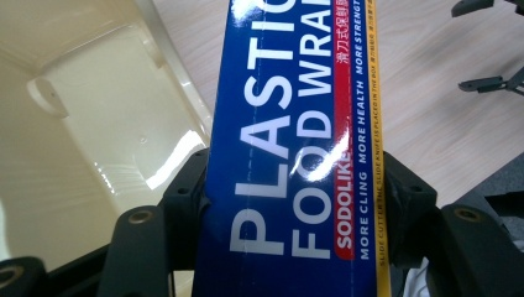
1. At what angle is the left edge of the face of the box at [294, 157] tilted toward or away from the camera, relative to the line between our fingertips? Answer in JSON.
{"direction": "away", "degrees": 1}
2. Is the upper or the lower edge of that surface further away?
The upper edge
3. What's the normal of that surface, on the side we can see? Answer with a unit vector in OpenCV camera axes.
x=-0.01, y=-0.27, z=-0.96
